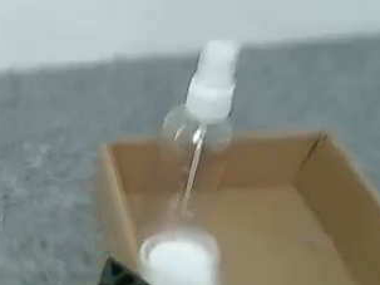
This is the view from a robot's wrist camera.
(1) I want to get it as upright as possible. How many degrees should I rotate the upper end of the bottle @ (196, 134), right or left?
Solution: 0°
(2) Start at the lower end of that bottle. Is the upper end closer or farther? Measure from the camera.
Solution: closer
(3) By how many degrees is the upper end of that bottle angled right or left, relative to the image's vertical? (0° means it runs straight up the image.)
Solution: 16° right
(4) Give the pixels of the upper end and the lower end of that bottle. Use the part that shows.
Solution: (223, 40) and (171, 223)
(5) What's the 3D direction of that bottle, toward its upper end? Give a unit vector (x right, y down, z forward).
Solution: (0.19, -0.74, -0.64)
